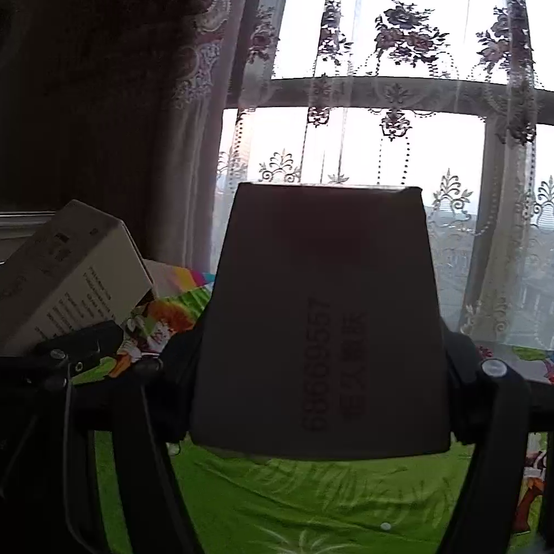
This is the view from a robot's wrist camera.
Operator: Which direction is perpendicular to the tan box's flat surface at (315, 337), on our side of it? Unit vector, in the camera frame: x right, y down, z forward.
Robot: x=-0.10, y=-0.46, z=-0.88
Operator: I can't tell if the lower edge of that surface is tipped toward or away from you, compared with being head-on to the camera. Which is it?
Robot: Toward me.
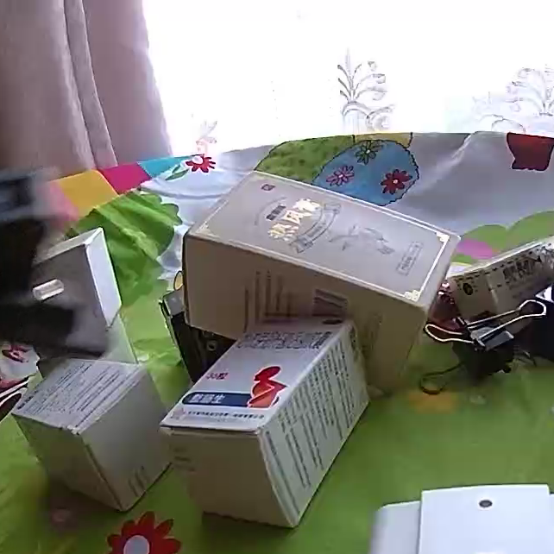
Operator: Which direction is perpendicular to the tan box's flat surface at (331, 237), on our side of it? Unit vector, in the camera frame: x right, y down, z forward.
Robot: x=0.04, y=-0.73, z=-0.68
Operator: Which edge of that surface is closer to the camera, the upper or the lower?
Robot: The lower edge.
